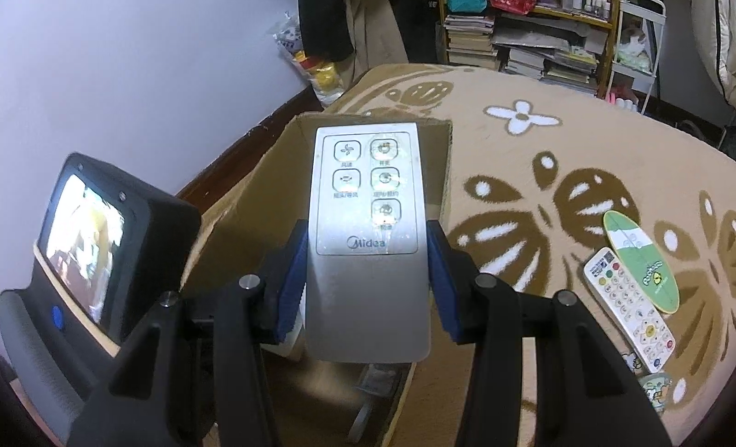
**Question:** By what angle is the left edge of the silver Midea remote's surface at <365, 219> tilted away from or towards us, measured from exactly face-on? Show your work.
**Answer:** Normal (right, down, forward): [-0.11, -0.24, -0.96]
Result: away by 7 degrees

